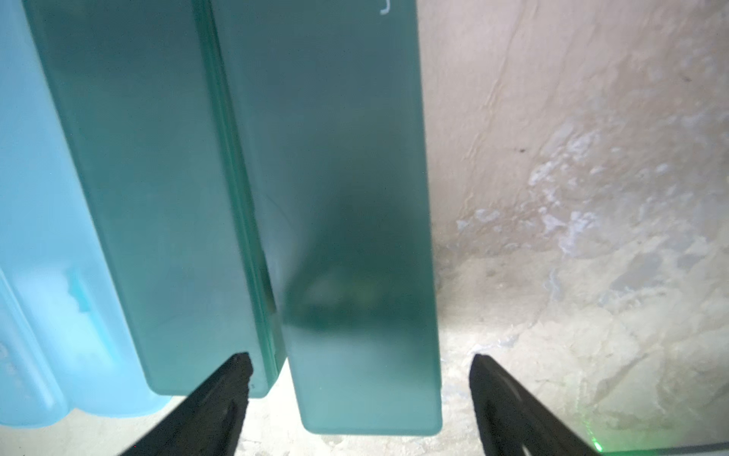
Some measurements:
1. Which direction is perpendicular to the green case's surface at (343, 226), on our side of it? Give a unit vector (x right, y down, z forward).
x=-0.14, y=0.24, z=-0.96
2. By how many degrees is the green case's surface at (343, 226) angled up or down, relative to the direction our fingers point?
13 degrees up
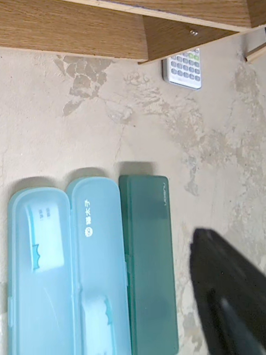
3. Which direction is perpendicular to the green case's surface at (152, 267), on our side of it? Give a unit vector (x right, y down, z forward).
x=0.67, y=0.05, z=-0.74
